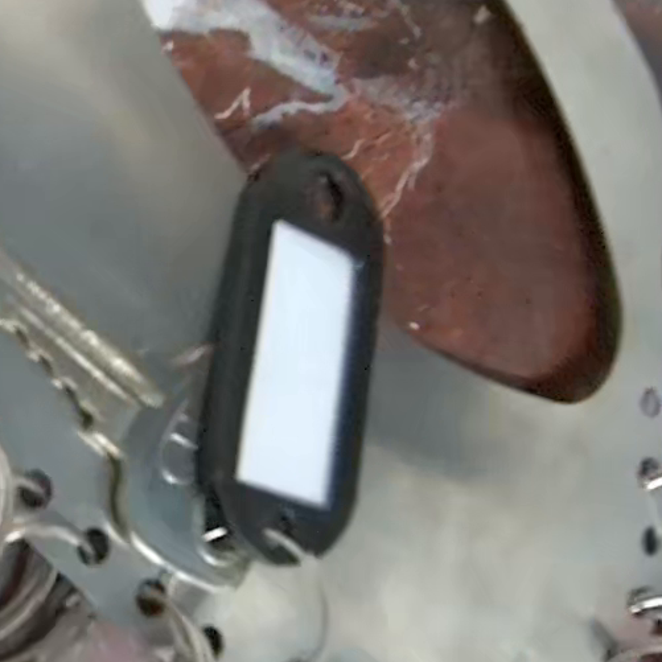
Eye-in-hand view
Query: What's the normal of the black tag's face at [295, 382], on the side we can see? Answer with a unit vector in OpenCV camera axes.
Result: x=0.67, y=-0.08, z=-0.74
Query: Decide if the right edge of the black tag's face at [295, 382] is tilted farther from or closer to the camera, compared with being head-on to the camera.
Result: farther
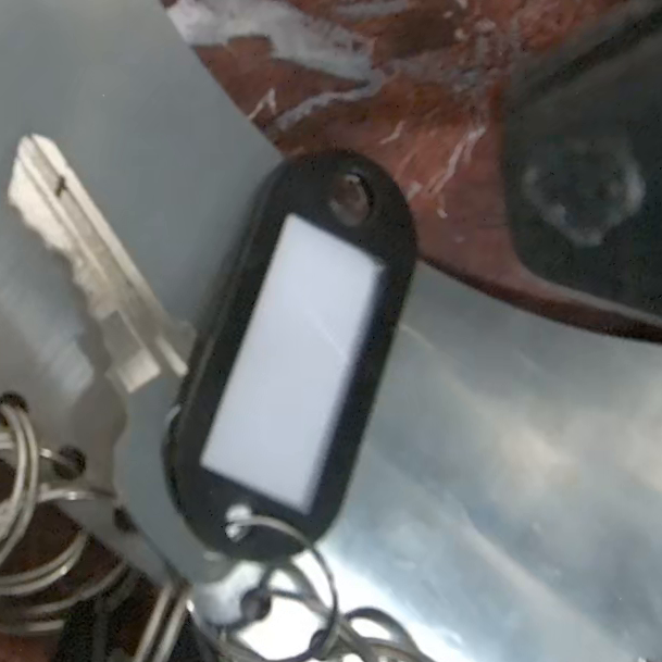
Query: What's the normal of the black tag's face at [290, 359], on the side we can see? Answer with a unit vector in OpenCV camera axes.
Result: x=0.41, y=0.03, z=-0.91
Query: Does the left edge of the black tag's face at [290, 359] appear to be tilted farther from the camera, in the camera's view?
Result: no
